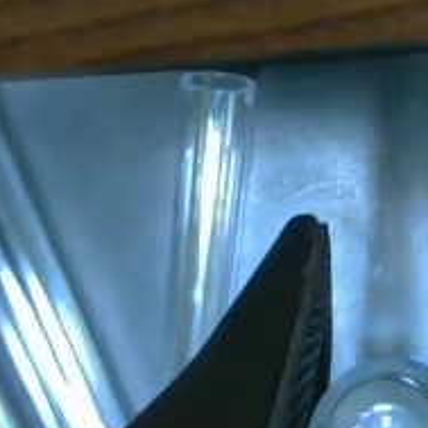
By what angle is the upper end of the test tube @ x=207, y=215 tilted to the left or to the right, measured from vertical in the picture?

To the right by 6°.

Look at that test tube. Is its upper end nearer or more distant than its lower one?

Nearer.

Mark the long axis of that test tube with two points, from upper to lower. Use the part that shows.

x=222, y=74 and x=190, y=370

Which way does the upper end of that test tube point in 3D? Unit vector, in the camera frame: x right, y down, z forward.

[0.08, -0.92, -0.38]

